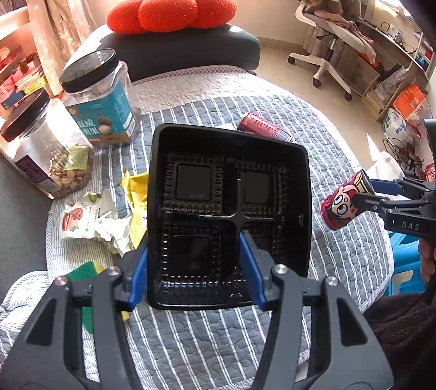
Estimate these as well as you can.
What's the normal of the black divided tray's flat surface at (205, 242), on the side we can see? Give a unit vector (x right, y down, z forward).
x=0.22, y=-0.11, z=-0.97
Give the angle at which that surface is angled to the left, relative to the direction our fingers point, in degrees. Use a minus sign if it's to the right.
-6
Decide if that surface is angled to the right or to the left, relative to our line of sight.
right
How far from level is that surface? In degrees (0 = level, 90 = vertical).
17°
